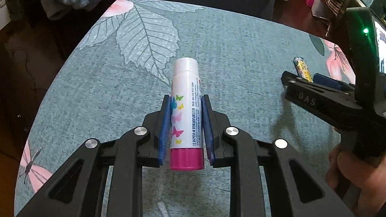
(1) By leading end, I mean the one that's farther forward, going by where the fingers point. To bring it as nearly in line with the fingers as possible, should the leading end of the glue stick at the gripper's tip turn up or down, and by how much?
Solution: Turn it 35° down
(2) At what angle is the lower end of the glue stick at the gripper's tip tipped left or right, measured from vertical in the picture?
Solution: 1° right
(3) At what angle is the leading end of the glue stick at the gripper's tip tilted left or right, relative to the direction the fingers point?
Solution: 1° left
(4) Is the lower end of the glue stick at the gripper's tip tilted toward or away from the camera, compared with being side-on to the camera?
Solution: Toward
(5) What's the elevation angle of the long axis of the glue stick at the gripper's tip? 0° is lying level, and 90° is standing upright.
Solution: 3°
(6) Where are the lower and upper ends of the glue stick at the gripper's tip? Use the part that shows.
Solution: column 187, row 170 and column 185, row 57
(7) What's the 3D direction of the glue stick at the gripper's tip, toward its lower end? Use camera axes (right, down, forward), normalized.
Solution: x=0.03, y=0.93, z=-0.37
